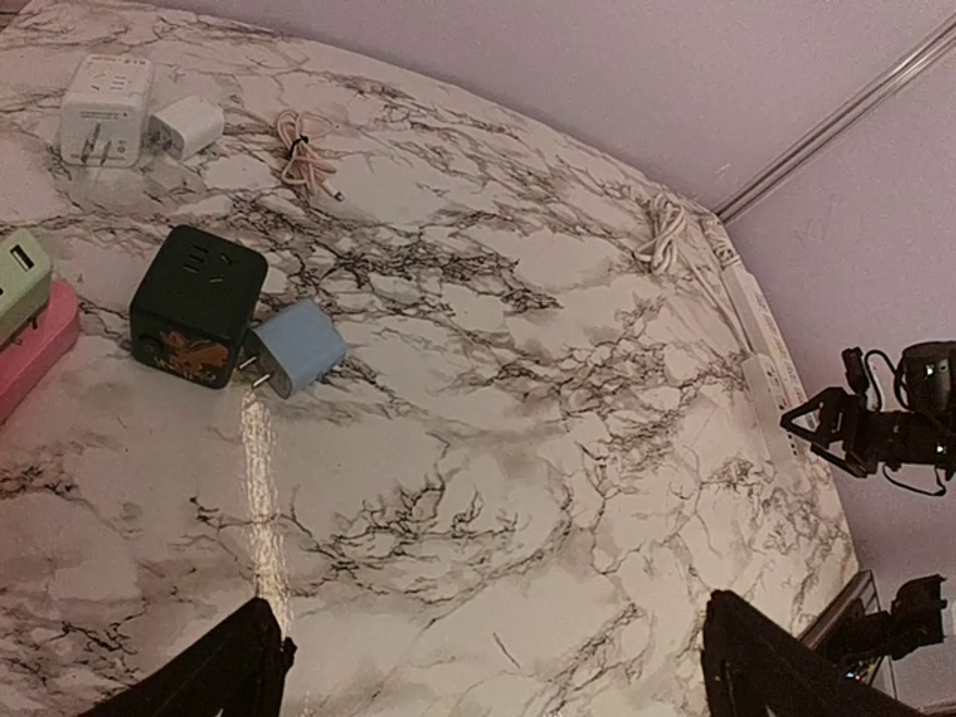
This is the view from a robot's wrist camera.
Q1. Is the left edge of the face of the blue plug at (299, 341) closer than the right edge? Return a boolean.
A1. true

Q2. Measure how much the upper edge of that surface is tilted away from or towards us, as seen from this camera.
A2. away by 29 deg

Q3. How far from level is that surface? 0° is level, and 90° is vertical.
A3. 1 deg

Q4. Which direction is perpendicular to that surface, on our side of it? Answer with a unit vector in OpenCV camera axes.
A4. (0.52, -0.44, -0.73)

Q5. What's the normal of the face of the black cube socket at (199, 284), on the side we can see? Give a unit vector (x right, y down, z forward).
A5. (0.52, -0.43, -0.74)

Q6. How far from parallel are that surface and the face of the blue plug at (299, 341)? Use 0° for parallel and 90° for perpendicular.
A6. 1 deg

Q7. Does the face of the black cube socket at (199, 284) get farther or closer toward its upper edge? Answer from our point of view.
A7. farther

